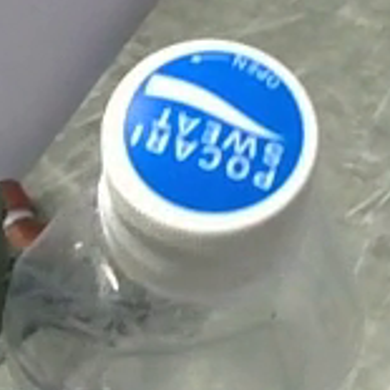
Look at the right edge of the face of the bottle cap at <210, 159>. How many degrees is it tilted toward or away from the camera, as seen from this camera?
Away by 2°.
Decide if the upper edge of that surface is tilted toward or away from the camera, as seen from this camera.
Away.
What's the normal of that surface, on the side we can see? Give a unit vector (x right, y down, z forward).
x=0.02, y=-0.17, z=-0.99
